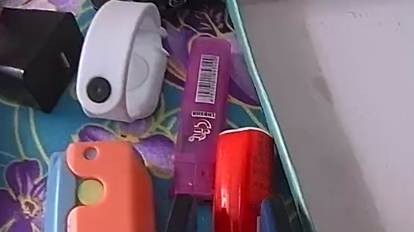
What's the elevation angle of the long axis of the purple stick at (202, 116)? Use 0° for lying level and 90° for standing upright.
2 degrees
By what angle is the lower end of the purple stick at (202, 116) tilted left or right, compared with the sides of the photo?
9 degrees left
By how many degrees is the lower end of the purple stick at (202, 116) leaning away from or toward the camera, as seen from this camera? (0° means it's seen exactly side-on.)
31 degrees toward
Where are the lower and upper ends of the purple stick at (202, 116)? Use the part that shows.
(189, 196) and (215, 37)
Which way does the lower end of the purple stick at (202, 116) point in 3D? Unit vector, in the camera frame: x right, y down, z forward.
[-0.13, 0.86, -0.50]
